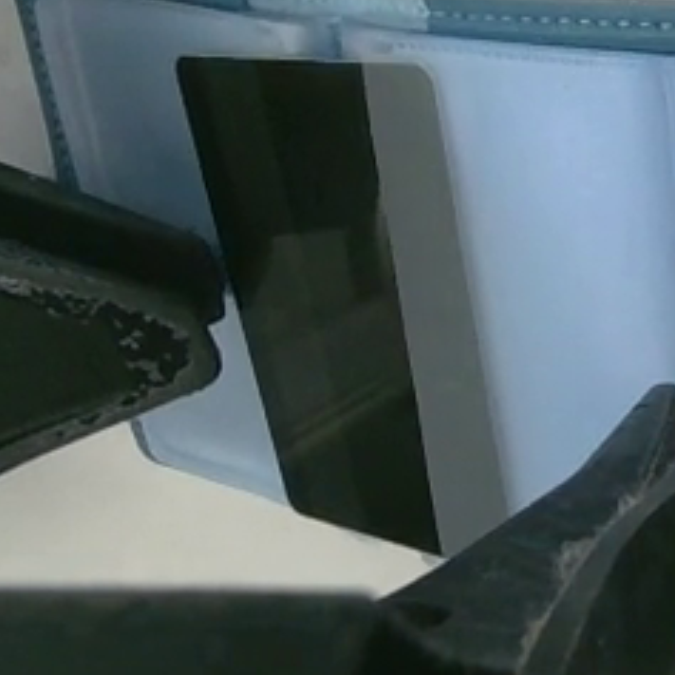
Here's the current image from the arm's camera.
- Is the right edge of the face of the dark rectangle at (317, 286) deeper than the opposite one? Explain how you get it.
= Normal (right, down, forward): x=-0.68, y=0.40, z=-0.62
Result: no
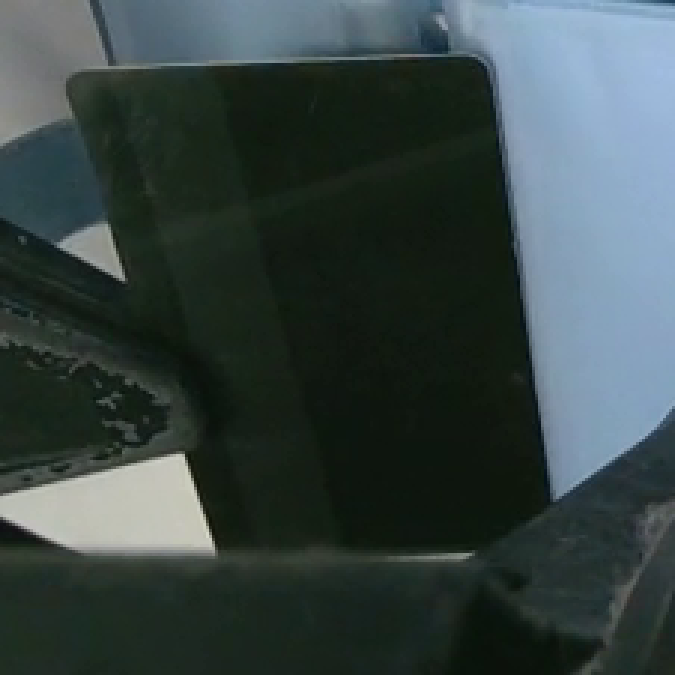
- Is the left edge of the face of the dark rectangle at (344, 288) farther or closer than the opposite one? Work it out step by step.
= Normal (right, down, forward): x=-0.19, y=0.48, z=-0.85
Result: farther
